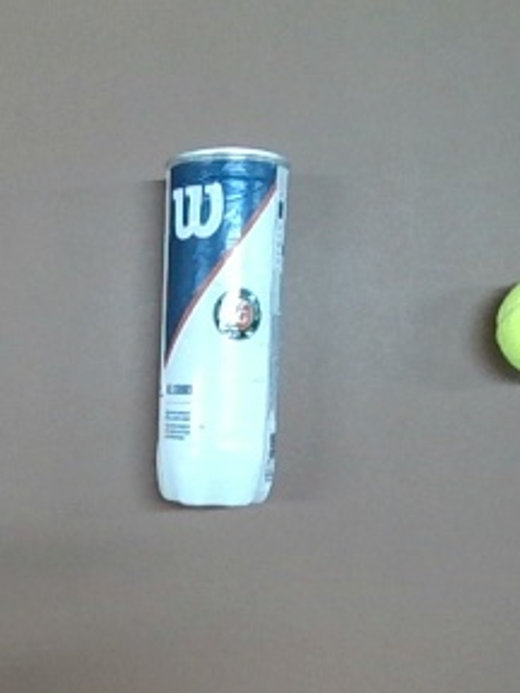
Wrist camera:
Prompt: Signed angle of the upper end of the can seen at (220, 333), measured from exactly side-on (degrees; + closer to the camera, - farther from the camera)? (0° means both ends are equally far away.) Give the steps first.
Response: Ends: upper (226, 147); lower (214, 505)
Axis, lower to upper (right, down, forward): (0.03, -1.00, 0.06)
Result: -4

